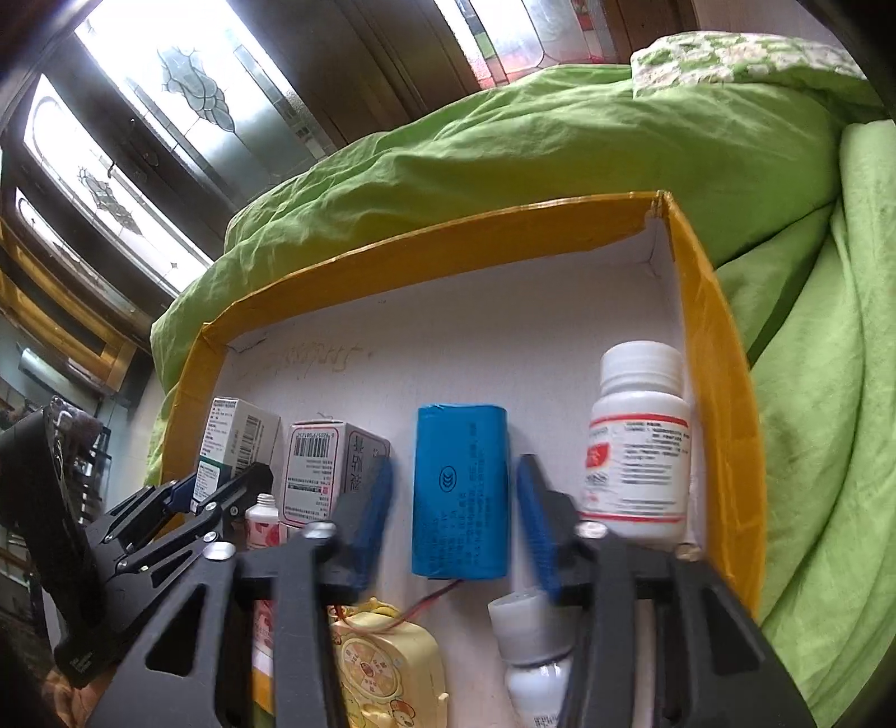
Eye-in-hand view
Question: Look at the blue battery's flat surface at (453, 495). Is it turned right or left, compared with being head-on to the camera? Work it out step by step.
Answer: Normal (right, down, forward): x=-0.37, y=-0.41, z=-0.84
Result: left

